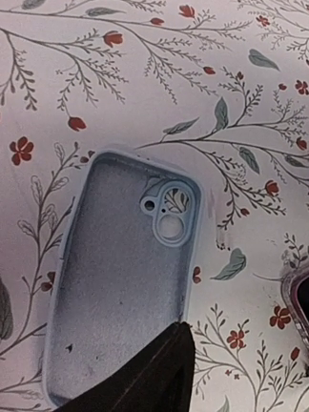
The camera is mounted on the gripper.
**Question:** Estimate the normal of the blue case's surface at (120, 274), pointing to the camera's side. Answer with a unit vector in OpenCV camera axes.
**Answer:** [0.19, -0.24, -0.95]

